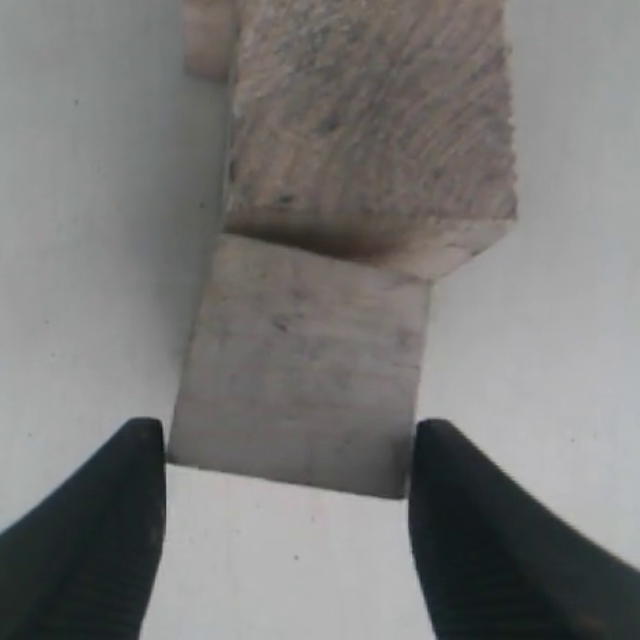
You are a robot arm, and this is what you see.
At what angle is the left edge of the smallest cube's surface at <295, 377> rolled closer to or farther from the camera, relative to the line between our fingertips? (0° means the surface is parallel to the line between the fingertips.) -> 6 deg closer.
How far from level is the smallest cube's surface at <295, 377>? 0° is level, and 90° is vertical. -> 1 deg.
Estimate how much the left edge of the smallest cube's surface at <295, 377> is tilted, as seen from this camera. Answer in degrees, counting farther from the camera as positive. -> -9
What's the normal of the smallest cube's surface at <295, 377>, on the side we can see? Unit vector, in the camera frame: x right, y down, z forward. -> [0.18, -0.15, -0.97]
